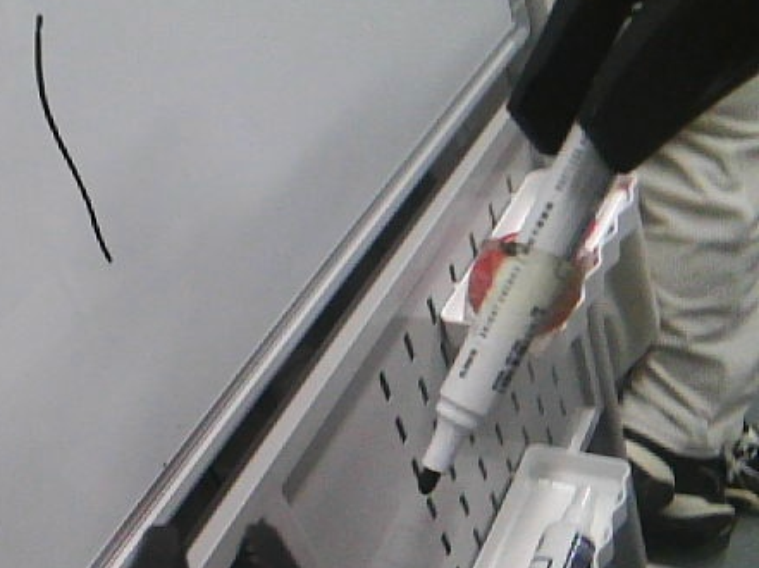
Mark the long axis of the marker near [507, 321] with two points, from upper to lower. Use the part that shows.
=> [602, 135] and [420, 491]
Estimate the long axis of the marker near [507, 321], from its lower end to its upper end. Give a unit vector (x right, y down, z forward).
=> [0.41, -0.91, -0.10]
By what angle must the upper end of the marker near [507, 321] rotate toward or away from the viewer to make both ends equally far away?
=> Turn it away from the viewer by 5°
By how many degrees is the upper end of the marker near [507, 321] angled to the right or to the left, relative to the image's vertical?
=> Right by 27°
